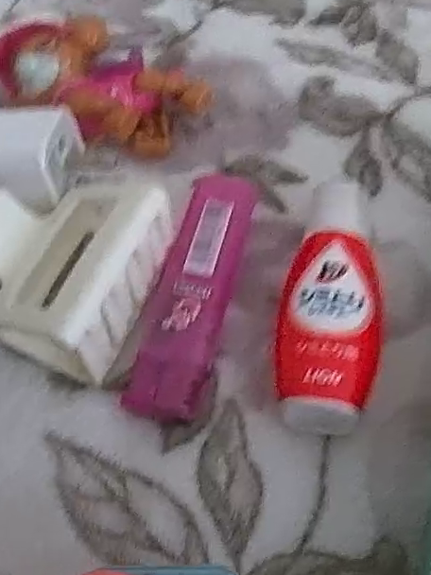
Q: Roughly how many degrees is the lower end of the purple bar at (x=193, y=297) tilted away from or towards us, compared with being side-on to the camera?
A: Towards by 30 degrees.
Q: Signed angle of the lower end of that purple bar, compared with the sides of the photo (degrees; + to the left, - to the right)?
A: 16
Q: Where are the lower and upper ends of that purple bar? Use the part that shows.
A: (x=157, y=421) and (x=229, y=174)
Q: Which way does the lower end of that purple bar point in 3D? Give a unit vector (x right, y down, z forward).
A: x=-0.23, y=0.84, z=-0.49
